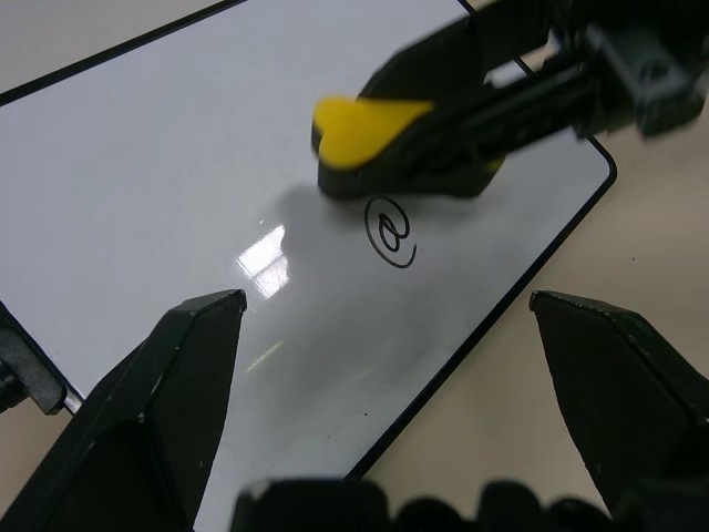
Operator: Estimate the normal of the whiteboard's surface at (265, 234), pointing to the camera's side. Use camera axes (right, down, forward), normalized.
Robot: x=0.27, y=-0.33, z=-0.90
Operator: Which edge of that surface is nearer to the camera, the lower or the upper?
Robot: lower
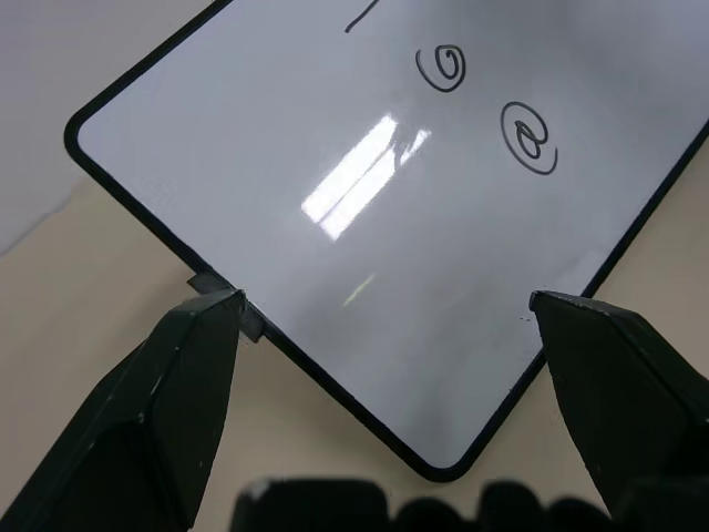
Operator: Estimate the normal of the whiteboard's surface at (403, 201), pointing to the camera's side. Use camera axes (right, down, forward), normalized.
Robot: x=0.12, y=-0.21, z=-0.97
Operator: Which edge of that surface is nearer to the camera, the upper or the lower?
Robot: lower
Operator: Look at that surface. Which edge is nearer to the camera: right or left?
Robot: left
